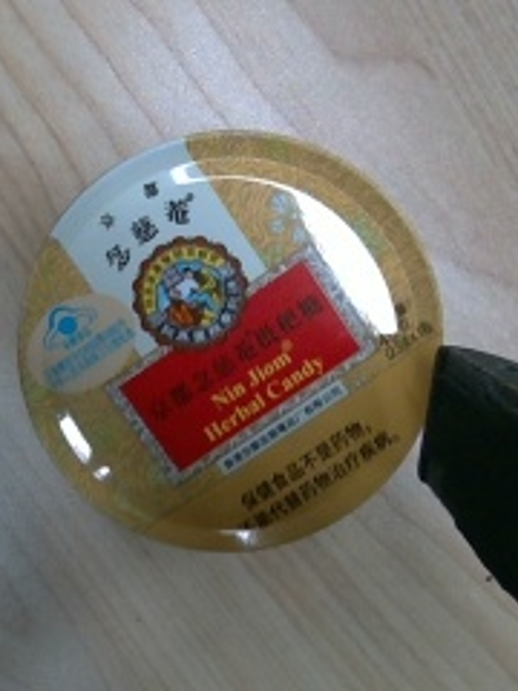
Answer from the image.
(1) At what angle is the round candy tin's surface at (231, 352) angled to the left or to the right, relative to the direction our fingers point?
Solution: 0°
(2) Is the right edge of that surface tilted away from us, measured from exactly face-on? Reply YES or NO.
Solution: YES
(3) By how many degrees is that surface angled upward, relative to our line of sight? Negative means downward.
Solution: -10
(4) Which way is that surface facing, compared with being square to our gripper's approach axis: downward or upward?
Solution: up
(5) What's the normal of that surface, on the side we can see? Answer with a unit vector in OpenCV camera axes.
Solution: x=0.19, y=0.16, z=-0.97
